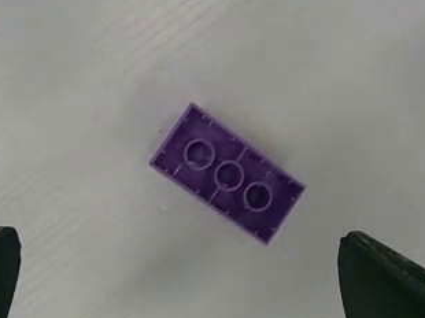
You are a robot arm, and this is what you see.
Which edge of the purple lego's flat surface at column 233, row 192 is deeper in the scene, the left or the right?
The right edge
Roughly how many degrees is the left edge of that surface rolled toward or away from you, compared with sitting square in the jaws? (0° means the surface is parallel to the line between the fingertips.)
Toward me by 9°
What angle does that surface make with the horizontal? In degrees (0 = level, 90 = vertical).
4°
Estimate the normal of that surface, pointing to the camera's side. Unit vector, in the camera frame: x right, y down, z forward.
x=0.19, y=0.06, z=-0.98
